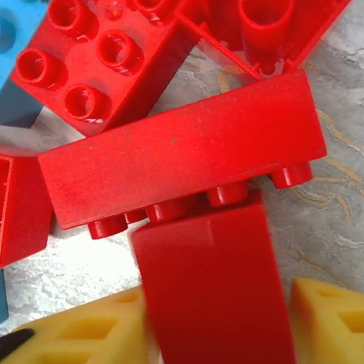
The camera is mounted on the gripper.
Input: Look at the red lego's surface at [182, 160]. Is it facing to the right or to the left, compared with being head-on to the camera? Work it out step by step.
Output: Normal (right, down, forward): x=-0.24, y=0.09, z=-0.97
Result: Left
